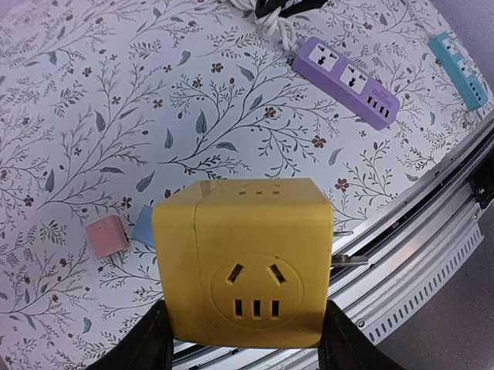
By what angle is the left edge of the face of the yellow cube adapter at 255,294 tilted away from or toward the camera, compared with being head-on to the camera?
away by 4 deg
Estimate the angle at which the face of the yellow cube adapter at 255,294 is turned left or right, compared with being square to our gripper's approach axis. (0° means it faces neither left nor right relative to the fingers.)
left by 6 deg
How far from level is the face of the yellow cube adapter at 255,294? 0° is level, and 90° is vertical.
19 deg
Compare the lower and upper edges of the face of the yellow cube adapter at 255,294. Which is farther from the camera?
lower
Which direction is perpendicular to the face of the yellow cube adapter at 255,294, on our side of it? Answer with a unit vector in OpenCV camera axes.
x=-0.09, y=0.15, z=-0.98
